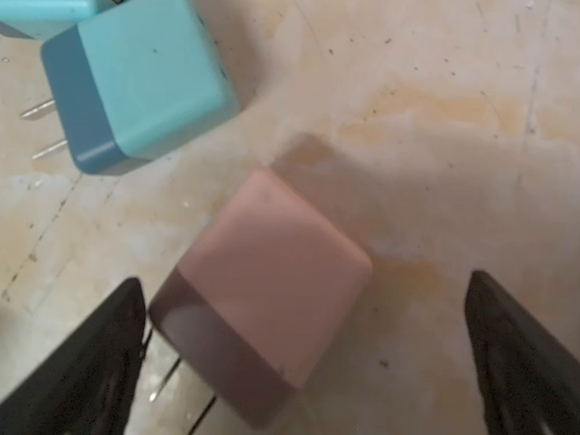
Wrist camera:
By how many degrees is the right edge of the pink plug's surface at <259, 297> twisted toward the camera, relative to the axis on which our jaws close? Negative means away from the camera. 1
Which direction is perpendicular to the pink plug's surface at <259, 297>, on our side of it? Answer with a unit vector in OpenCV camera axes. x=-0.04, y=0.02, z=-1.00
